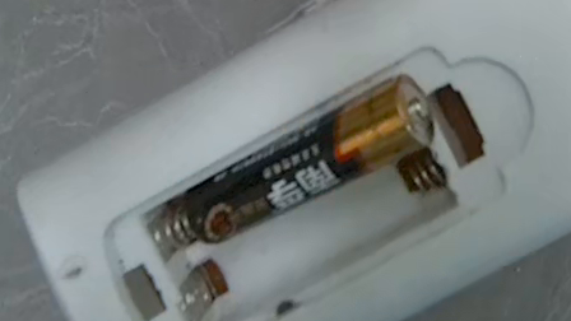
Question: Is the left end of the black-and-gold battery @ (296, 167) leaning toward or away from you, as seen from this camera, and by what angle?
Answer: 27 degrees away from me

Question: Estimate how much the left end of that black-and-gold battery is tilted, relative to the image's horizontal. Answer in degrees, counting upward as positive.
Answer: -26

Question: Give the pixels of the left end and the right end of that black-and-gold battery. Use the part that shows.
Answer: (153, 238) and (428, 102)

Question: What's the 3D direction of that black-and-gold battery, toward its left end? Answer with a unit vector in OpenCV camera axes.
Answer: x=-0.82, y=0.37, z=0.44

